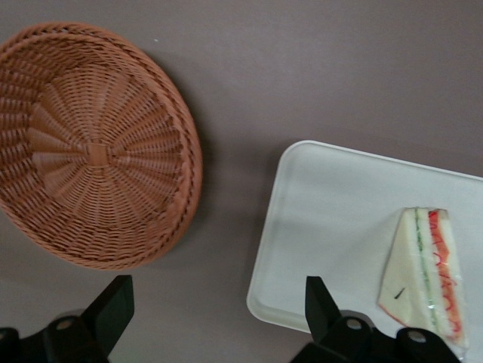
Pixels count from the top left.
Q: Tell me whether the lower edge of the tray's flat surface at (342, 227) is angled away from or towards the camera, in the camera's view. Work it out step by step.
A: Normal (right, down, forward): [-0.15, 0.27, -0.95]
Result: away
